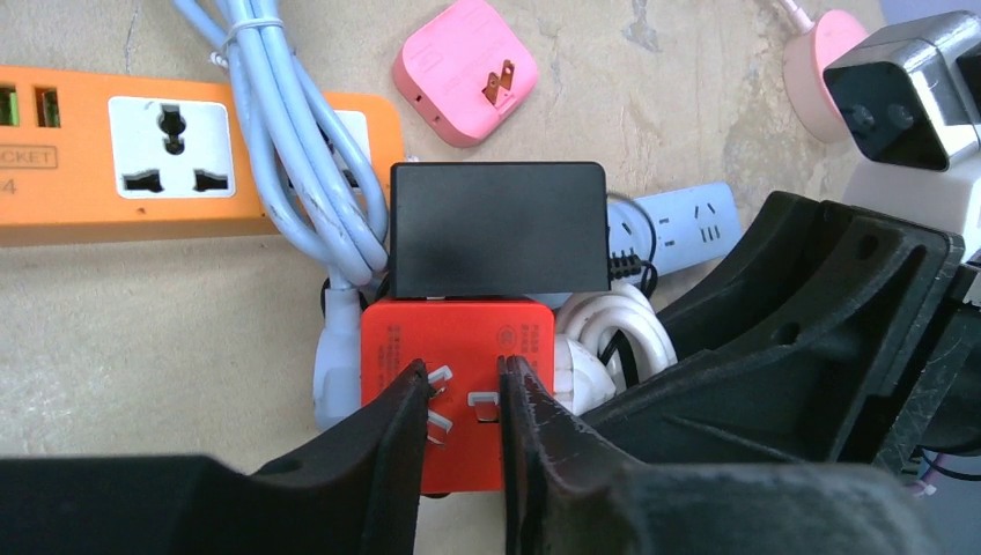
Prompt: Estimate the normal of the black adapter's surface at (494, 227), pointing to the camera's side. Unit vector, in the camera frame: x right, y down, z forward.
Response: [0.13, -0.12, -0.98]

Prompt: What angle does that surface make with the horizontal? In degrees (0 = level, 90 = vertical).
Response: 20 degrees

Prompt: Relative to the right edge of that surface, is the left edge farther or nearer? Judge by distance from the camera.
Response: nearer

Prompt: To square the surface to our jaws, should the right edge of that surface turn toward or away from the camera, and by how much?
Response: turn it 7 degrees toward the camera

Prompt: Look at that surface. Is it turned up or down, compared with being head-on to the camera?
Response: up

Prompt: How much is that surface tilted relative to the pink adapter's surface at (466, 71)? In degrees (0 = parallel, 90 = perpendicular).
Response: 19 degrees

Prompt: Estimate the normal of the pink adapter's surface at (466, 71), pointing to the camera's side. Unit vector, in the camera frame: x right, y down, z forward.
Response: [0.45, -0.09, -0.89]

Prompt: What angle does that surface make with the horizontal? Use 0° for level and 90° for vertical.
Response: 2 degrees

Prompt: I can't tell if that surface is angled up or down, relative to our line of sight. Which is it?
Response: up

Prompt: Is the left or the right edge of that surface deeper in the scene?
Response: the right edge

